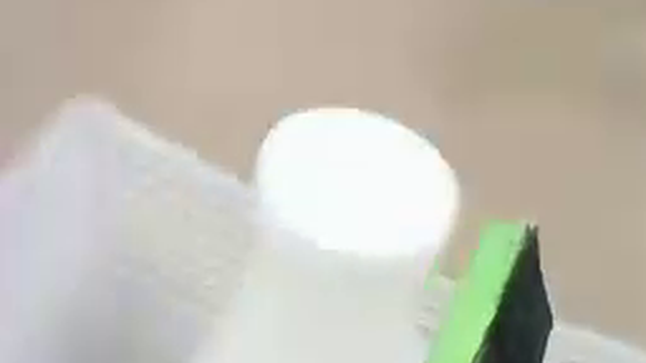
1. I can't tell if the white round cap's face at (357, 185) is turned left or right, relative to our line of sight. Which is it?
right
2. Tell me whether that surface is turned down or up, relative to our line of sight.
up
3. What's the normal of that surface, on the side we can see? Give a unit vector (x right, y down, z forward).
[0.17, -0.72, -0.67]
